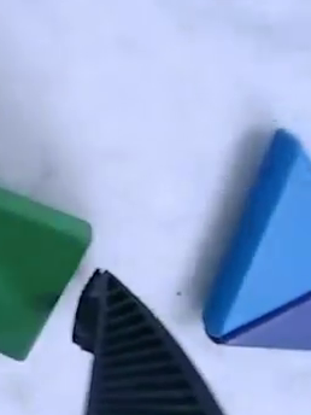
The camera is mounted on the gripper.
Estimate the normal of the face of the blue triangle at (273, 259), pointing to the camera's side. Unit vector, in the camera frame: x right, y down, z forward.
(0.32, 0.47, -0.82)
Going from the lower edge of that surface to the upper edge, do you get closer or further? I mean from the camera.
Closer.
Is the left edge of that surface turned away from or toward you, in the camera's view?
Toward me.
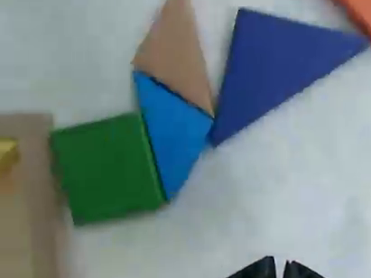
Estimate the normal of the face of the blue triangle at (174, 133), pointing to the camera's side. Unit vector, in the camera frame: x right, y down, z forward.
(-0.23, -0.01, -0.97)
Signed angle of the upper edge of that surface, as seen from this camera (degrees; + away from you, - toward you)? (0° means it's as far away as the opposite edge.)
1
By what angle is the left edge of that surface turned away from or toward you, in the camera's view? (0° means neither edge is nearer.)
Away from me by 15°.
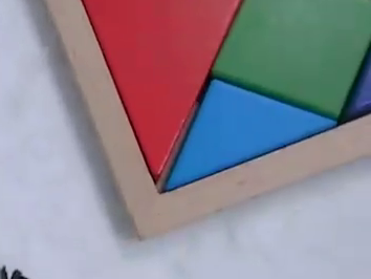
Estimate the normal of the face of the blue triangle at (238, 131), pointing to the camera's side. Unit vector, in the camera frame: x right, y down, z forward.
(0.16, -0.18, -0.97)
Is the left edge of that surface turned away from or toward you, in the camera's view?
Toward me.
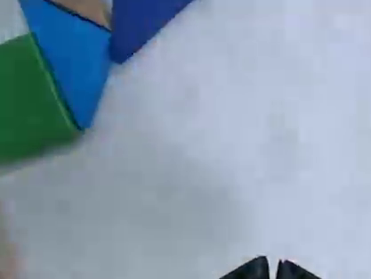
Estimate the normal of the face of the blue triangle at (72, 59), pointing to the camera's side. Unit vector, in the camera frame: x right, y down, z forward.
(-0.22, 0.09, -0.97)
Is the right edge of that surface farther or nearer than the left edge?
Nearer.
